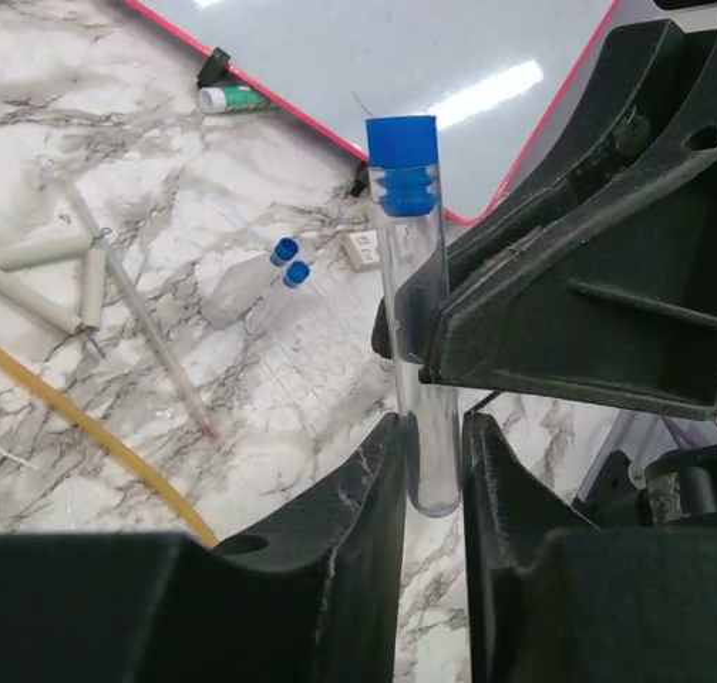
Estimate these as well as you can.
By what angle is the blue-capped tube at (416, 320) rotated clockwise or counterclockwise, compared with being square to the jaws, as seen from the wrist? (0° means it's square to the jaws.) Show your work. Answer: Ends: upper (396, 117); lower (435, 516)
Axis, lower to upper (right, down, forward): (-0.13, -0.93, -0.35)
Fingers: (0.11, -0.76, 0.64)
Result: CCW by 4 degrees
